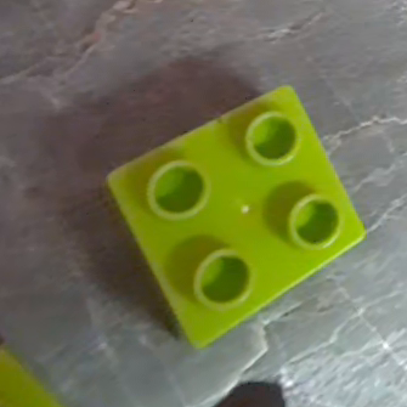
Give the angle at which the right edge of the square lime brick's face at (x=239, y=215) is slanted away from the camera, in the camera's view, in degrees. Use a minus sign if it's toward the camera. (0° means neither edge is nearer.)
8
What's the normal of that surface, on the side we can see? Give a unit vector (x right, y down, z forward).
x=0.11, y=-0.04, z=-0.99
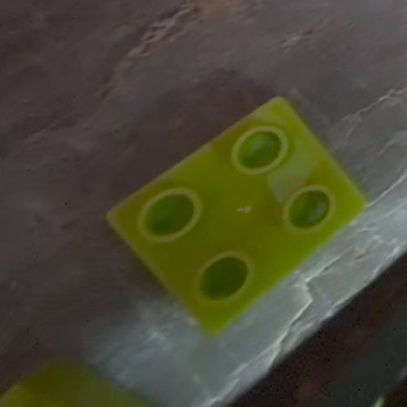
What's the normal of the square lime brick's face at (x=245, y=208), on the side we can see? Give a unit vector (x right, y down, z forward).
x=-0.17, y=-0.02, z=-0.99
